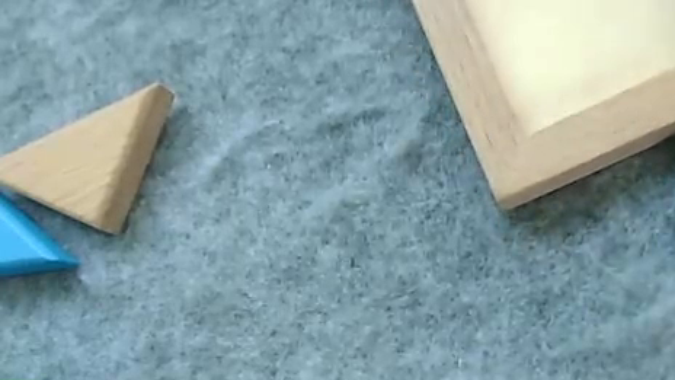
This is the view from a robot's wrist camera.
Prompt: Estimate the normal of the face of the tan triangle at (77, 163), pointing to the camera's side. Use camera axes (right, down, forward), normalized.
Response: x=-0.33, y=-0.28, z=-0.90

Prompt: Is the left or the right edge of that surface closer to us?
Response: right

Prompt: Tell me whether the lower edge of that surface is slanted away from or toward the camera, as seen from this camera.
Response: toward

